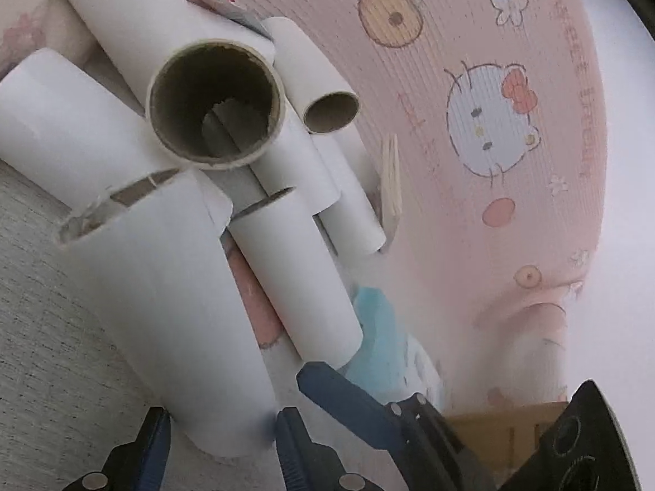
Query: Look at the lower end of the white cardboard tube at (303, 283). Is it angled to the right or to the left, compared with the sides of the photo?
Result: right
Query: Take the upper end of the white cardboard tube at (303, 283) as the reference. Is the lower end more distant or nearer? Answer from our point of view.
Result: more distant
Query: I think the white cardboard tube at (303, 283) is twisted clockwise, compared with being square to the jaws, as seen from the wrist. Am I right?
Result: no
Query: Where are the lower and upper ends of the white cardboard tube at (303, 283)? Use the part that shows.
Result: (341, 366) and (261, 201)
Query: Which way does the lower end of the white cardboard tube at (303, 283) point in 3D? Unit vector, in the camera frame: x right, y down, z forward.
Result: [0.40, 0.88, 0.27]
